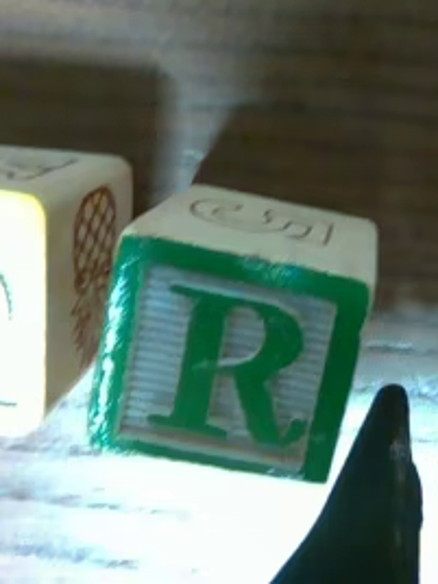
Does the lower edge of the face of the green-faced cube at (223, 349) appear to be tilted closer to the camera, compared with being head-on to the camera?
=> no
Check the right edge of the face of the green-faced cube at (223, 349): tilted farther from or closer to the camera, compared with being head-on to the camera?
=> closer
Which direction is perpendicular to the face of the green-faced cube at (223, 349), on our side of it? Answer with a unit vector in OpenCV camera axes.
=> (-0.19, 0.27, -0.94)
